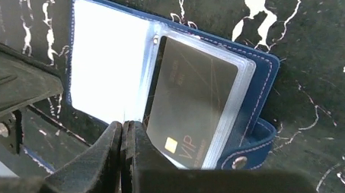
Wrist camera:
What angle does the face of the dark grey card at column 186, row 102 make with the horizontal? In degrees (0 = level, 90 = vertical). 5°.
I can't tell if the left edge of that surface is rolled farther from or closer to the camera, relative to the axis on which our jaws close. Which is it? Farther.
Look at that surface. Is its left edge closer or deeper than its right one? Deeper.
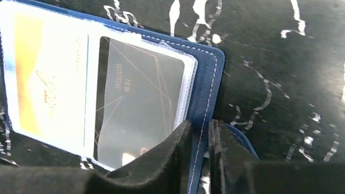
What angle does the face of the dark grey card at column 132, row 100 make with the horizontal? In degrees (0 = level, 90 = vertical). 3°.
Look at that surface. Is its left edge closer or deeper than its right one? Deeper.
